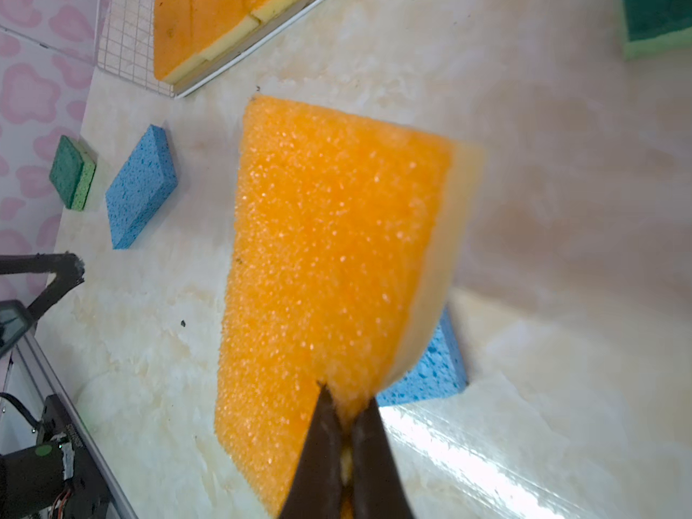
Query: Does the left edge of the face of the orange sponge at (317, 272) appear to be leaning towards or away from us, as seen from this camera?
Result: away
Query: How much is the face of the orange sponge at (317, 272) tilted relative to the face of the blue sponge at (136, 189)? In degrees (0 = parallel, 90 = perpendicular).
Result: 10°
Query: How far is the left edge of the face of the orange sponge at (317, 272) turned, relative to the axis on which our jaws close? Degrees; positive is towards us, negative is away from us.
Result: -46
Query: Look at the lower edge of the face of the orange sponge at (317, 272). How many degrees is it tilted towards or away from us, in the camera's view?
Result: away by 8°
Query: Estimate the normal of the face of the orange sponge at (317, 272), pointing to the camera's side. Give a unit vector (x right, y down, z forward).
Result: x=-0.70, y=0.07, z=-0.71
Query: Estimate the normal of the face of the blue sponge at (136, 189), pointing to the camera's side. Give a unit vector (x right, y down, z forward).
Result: x=-0.58, y=-0.01, z=-0.81
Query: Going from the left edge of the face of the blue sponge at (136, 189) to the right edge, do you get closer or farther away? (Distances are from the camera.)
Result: closer
